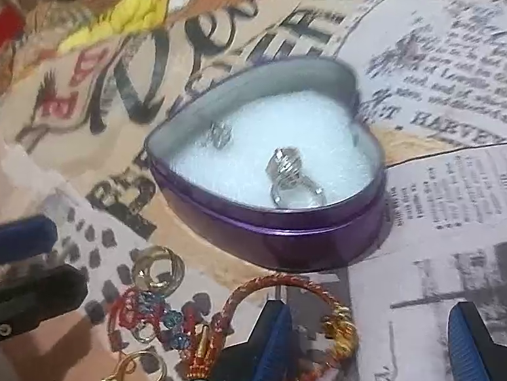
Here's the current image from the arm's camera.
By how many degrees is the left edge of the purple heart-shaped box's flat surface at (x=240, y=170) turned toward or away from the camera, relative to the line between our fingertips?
toward the camera by 1°

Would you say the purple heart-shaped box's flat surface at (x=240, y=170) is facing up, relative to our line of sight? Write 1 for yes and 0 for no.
1

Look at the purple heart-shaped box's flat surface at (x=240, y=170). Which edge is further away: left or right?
the left edge

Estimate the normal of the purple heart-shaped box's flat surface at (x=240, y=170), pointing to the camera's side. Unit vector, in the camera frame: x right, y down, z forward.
[-0.17, -0.70, -0.69]

